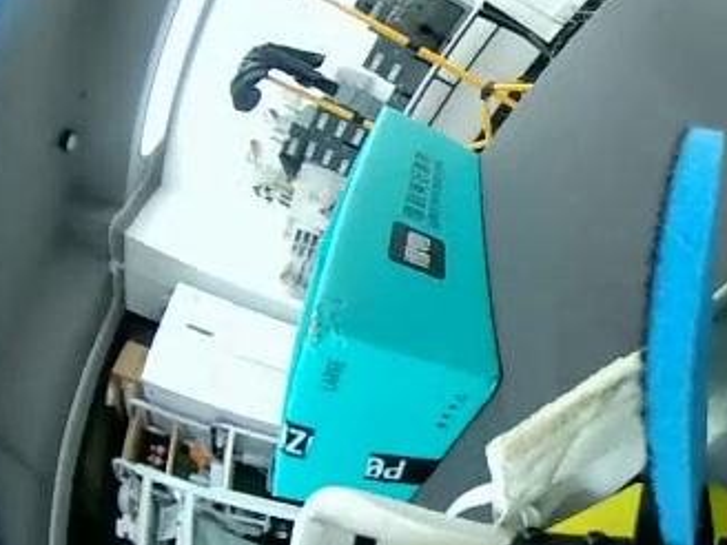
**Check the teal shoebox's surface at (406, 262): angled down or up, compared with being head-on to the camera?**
up

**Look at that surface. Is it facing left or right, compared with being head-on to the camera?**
right

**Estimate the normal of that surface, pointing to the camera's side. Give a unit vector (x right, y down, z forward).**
(0.34, -0.69, -0.64)

